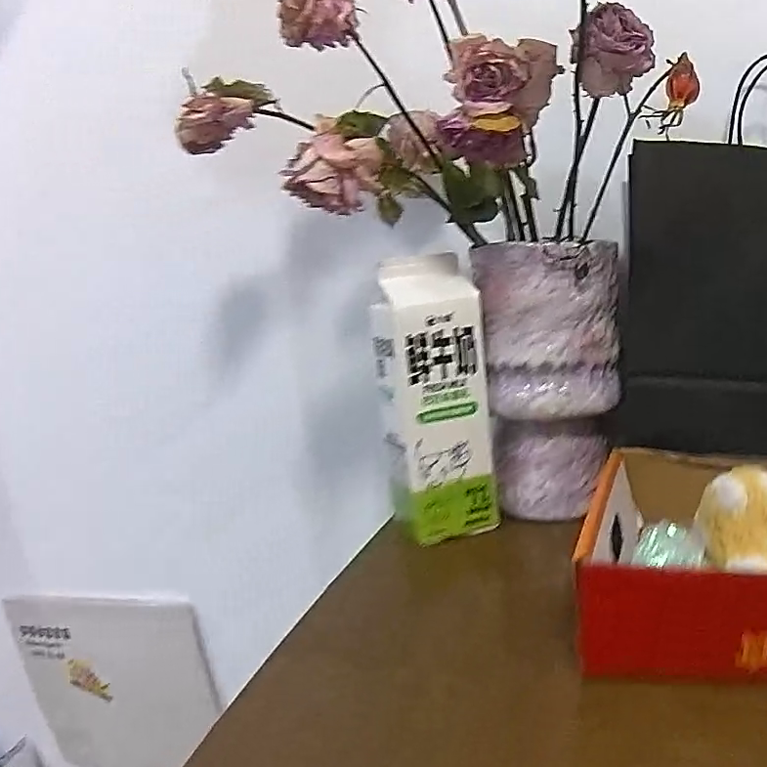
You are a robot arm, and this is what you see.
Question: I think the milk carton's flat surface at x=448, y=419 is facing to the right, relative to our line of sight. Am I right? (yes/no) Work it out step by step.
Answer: Normal (right, down, forward): (0.26, 0.10, -0.96)
Result: Yes

